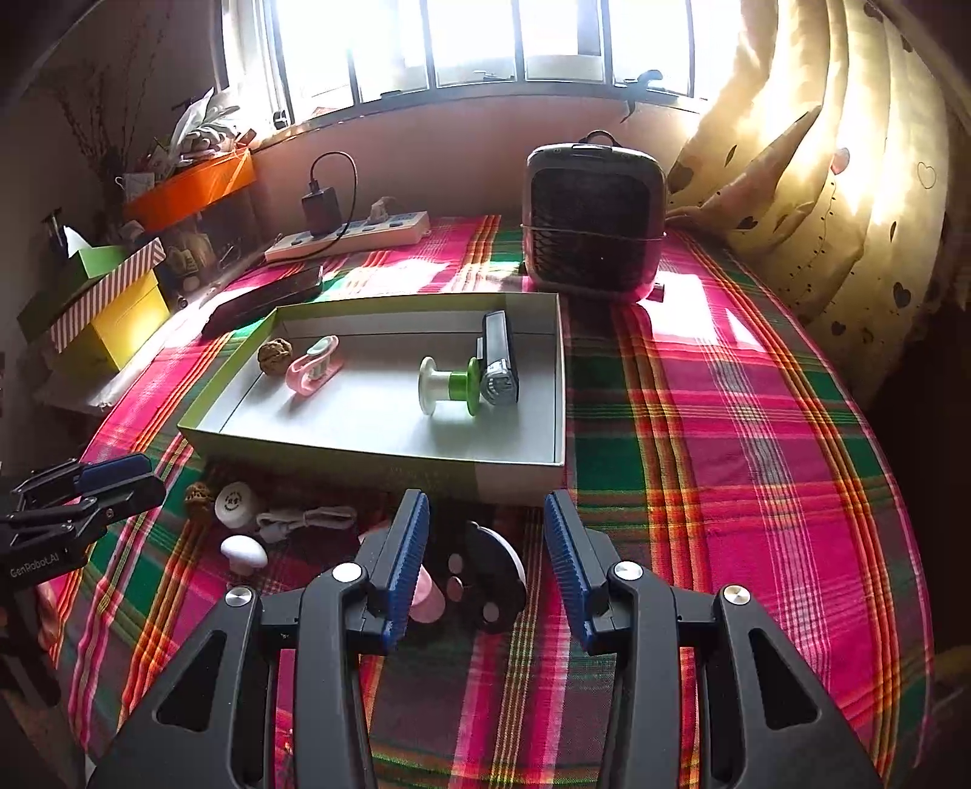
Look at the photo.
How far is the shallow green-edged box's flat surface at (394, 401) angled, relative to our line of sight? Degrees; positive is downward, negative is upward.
-46
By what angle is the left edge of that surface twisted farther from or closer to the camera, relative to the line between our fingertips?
5° farther
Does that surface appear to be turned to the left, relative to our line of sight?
yes
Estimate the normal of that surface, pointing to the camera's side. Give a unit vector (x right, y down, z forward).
(-0.08, -0.71, -0.70)
